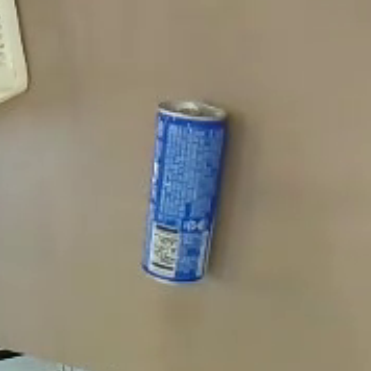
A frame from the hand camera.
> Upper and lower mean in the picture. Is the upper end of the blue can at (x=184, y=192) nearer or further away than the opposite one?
nearer
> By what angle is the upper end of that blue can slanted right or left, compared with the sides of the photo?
right by 7 deg
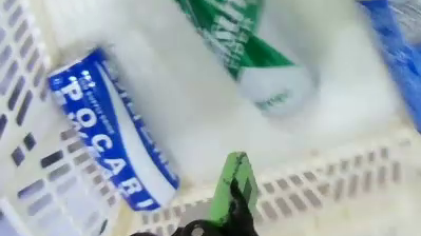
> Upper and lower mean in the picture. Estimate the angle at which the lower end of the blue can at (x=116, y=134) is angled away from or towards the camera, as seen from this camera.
away by 23 deg
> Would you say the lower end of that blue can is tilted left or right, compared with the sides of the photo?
right
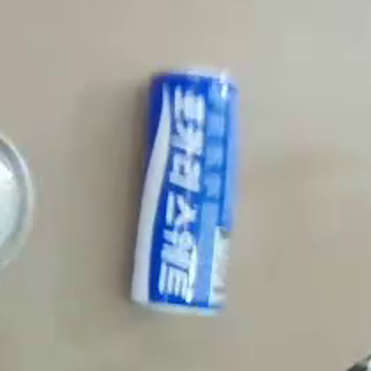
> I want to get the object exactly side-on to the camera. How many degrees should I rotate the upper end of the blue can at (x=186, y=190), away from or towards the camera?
turn it towards the camera by 7 deg
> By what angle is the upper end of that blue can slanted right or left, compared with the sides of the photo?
right by 4 deg
